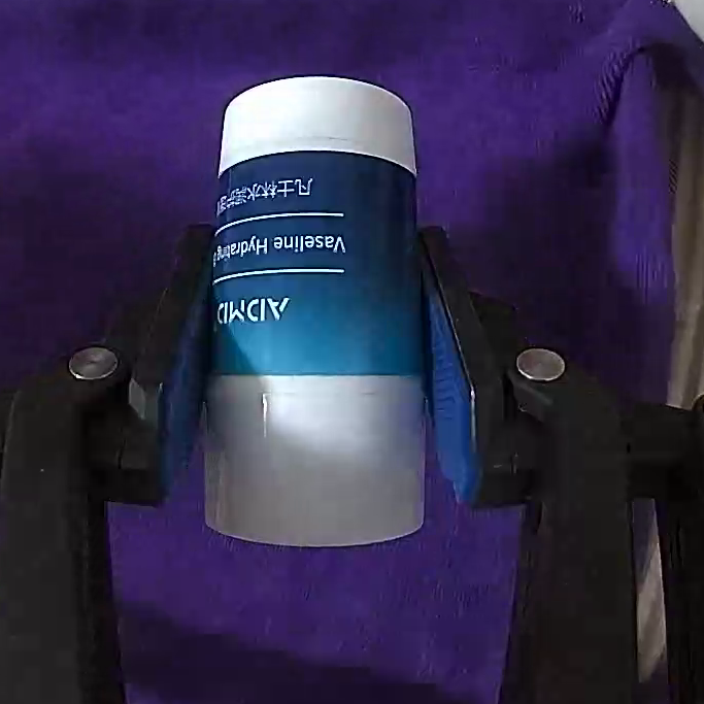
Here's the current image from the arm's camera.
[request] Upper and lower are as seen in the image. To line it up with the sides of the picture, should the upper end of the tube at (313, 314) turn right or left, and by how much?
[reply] Turn it right by 1 deg
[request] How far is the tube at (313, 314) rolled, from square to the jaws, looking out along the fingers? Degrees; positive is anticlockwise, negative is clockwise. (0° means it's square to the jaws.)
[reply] 2
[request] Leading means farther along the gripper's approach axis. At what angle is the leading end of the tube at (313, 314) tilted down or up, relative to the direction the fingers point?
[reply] Up by 47 deg
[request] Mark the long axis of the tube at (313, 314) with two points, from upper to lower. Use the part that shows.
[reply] (309, 76) and (318, 548)
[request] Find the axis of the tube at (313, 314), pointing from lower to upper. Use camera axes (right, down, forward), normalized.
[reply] x=-0.03, y=-1.00, z=0.06
